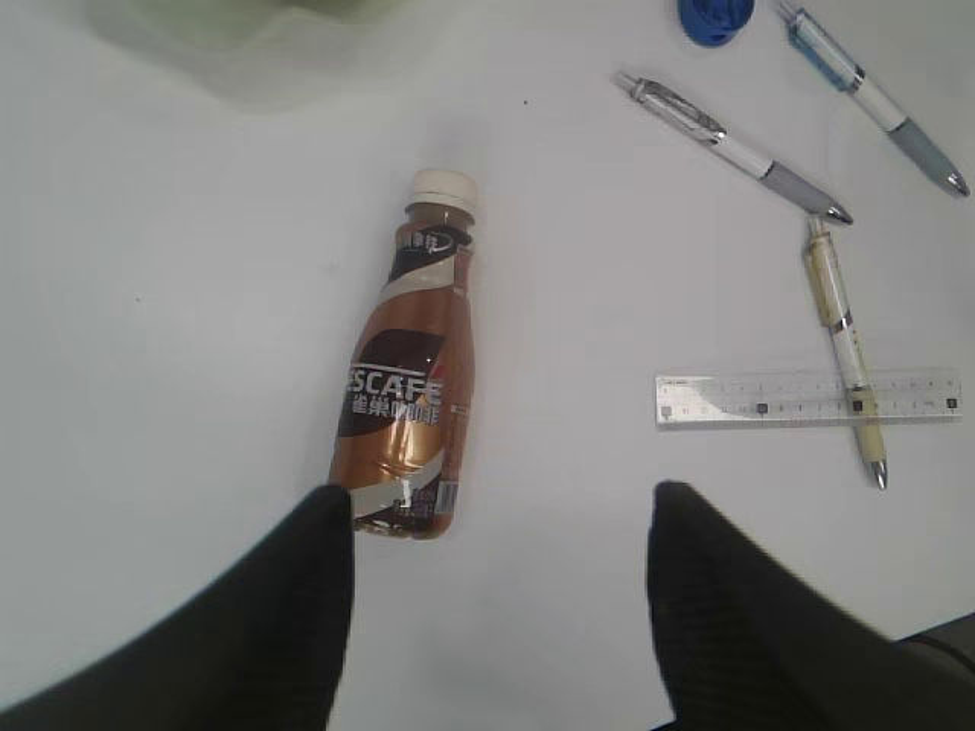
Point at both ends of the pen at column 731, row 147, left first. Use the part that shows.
column 618, row 73 and column 849, row 224

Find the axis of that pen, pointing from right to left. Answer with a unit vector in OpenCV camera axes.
x=-0.85, y=-0.52, z=-0.09

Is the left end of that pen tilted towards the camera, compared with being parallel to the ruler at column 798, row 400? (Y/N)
N

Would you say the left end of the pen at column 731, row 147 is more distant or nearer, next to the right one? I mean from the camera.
Nearer

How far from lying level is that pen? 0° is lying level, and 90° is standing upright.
0 degrees

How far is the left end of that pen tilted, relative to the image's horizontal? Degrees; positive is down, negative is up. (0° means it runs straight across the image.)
-33

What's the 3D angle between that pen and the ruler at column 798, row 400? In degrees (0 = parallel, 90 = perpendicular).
32 degrees

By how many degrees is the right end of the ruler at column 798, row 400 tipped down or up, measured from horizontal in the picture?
1 degree up

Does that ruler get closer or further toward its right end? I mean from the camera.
Further

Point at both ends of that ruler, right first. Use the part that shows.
column 961, row 398 and column 656, row 403

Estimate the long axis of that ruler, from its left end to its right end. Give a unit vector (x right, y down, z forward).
x=0.99, y=-0.01, z=0.12

